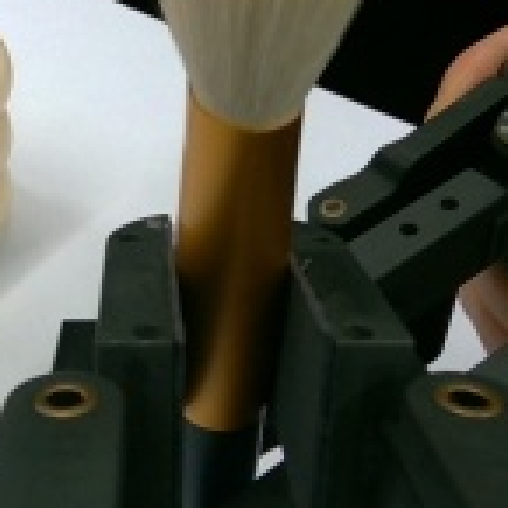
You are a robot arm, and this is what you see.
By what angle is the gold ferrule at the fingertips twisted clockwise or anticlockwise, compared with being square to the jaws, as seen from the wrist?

1° clockwise

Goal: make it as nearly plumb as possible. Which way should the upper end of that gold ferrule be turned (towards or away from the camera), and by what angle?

turn it 20° towards the camera

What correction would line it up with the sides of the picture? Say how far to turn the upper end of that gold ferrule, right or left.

turn it 3° left

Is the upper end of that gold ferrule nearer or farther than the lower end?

nearer

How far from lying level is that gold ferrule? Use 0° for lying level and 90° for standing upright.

67°

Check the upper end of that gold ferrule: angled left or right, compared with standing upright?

left

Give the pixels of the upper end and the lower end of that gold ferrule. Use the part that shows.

(246, 94) and (226, 430)

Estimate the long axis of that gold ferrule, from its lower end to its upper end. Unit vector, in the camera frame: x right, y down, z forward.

(0.06, -0.92, -0.38)

